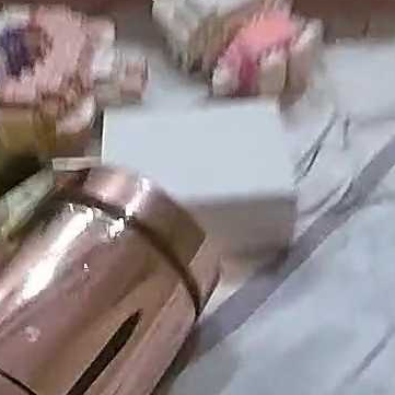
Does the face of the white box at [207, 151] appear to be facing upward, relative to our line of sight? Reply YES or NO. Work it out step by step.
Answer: Normal (right, down, forward): (-0.03, -0.66, -0.75)
Result: YES
